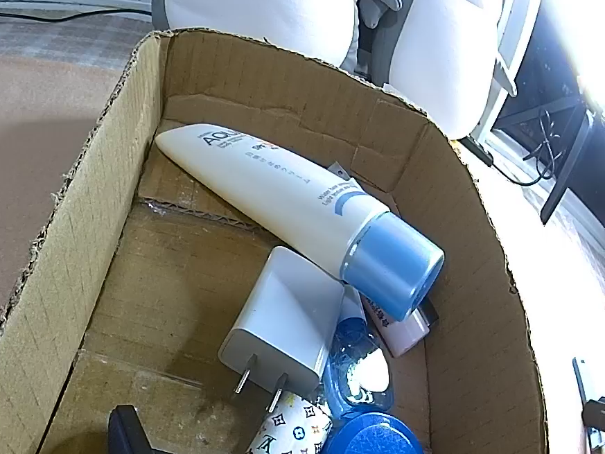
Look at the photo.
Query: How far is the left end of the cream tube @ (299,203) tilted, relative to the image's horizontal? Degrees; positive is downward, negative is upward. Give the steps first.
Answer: Ends: left (159,128); right (426,296)
Result: -32
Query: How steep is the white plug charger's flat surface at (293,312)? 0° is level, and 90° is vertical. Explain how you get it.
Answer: Normal (right, down, forward): x=0.40, y=-0.71, z=-0.58
Up: x=0.41, y=-0.69, z=-0.60
Result: 1 deg
